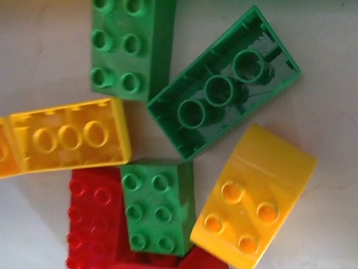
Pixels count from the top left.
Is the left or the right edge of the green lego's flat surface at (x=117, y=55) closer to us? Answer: The right edge
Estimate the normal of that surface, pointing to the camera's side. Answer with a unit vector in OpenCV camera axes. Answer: (-0.41, 0.10, -0.91)
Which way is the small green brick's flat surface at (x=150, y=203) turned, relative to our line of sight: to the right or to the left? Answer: To the left
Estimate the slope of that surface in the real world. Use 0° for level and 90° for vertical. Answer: 2°
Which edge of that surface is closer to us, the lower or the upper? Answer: The upper edge
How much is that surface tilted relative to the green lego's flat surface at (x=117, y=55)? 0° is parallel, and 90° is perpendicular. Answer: 0°
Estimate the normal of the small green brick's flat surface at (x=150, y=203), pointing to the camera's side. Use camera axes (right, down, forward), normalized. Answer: (-0.41, 0.10, -0.91)
